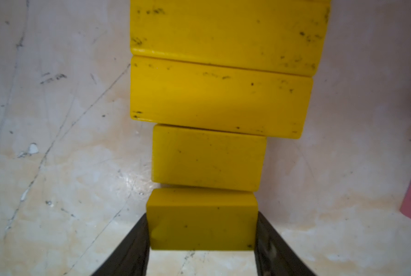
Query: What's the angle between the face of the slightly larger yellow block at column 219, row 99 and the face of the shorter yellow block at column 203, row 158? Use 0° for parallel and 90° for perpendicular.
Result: 0 degrees.
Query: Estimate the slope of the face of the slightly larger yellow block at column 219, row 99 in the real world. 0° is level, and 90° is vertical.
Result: 2 degrees.
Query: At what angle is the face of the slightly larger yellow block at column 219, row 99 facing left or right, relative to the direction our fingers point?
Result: 0 degrees.
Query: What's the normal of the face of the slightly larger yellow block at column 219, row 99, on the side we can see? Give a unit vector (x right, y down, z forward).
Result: x=0.06, y=0.23, z=-0.97
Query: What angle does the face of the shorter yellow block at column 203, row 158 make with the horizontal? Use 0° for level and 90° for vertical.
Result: 2 degrees.
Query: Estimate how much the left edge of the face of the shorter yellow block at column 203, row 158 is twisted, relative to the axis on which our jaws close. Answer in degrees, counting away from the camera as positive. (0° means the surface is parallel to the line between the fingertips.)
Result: 0
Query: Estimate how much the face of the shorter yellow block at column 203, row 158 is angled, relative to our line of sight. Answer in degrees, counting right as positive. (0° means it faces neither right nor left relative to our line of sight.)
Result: 3
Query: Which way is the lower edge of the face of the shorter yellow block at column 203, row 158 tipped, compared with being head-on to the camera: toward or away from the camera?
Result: Away.
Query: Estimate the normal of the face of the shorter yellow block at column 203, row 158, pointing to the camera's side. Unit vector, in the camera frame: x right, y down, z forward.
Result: x=0.06, y=0.23, z=-0.97
